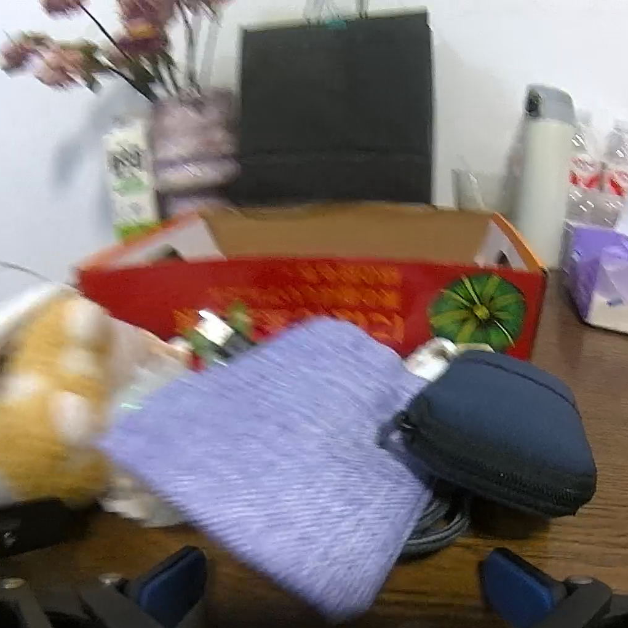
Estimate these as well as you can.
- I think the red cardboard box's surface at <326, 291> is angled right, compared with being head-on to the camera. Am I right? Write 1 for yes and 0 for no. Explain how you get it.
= Normal (right, down, forward): x=-0.20, y=0.41, z=-0.89
Result: 0
